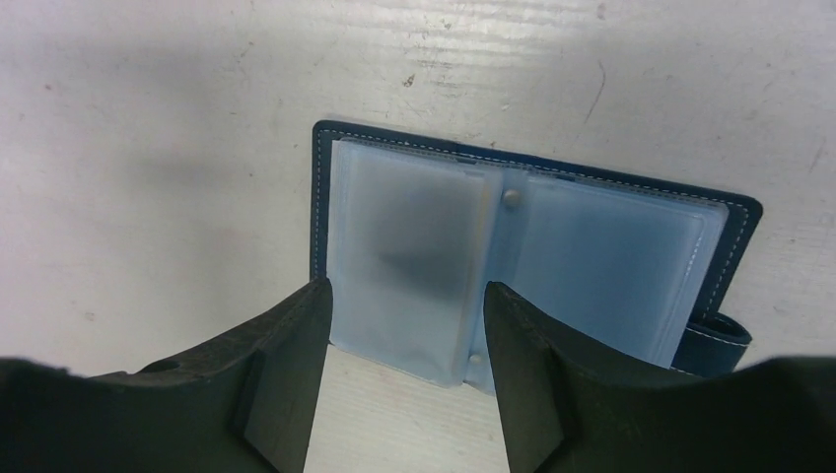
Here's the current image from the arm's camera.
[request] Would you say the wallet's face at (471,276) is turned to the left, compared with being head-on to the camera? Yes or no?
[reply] Yes
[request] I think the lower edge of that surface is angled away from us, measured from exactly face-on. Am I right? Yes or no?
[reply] Yes
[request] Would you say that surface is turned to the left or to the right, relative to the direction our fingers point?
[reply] Left
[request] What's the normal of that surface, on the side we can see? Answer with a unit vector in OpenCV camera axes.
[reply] x=-0.30, y=0.33, z=-0.89
